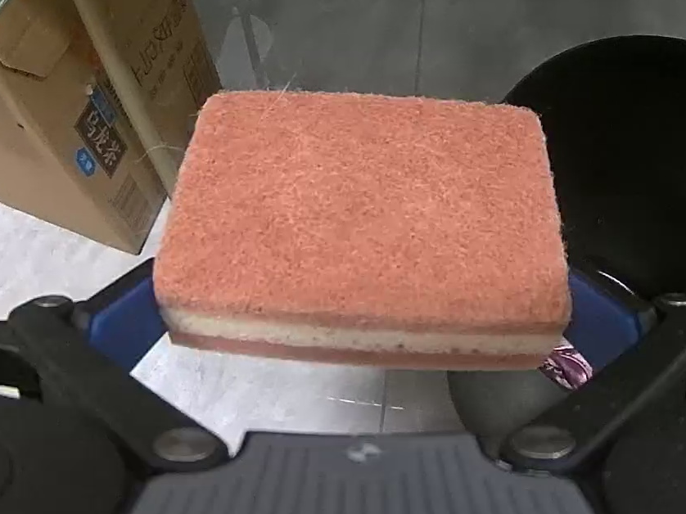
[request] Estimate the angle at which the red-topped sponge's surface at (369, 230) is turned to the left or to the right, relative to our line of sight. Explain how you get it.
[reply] Normal (right, down, forward): x=0.00, y=-0.53, z=-0.85
Result: Right by 2 degrees.
